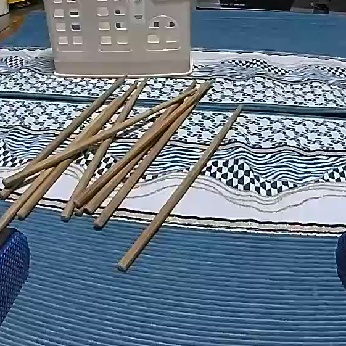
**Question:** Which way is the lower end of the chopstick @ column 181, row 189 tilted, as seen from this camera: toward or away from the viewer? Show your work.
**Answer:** Ends: lower column 120, row 270; upper column 241, row 106
Axis, upper to lower (right, down, forward): (-0.48, 0.60, -0.64)
Result: Toward

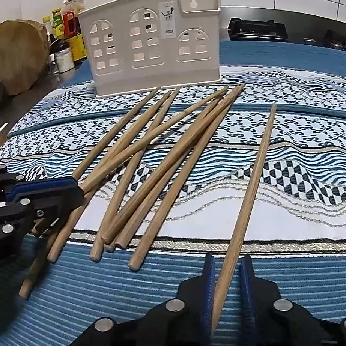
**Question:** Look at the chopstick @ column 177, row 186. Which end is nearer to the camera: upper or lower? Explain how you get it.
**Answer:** Ends: upper column 227, row 104; lower column 131, row 270
Axis, lower to upper (right, down, forward): (0.43, -0.67, 0.60)
Result: Lower

